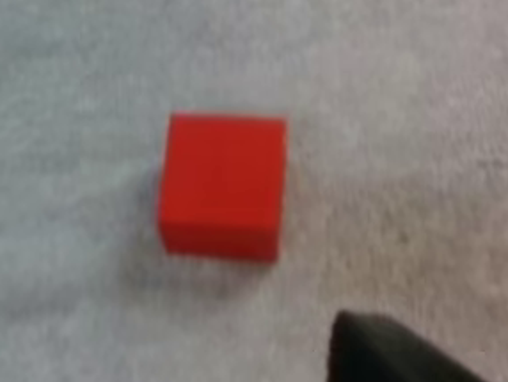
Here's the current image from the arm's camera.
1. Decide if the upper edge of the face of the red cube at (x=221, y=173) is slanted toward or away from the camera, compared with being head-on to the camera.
Away
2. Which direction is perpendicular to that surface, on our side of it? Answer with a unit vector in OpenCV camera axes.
x=0.02, y=-0.30, z=-0.95
